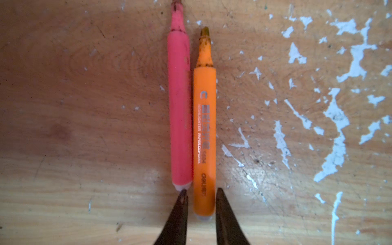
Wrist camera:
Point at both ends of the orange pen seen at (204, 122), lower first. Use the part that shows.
(203, 220) and (205, 27)
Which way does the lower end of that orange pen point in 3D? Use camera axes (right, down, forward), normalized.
x=-0.01, y=1.00, z=0.07
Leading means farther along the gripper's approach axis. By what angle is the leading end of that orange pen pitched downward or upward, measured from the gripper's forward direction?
up by 65 deg
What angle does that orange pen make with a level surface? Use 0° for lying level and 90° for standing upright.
2 deg
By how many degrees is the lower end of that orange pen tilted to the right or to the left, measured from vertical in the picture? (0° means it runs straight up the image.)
left by 1 deg
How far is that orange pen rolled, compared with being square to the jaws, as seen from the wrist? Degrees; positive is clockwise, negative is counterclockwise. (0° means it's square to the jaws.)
1
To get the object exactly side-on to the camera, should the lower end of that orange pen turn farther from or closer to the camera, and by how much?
turn it closer to the camera by 5 deg
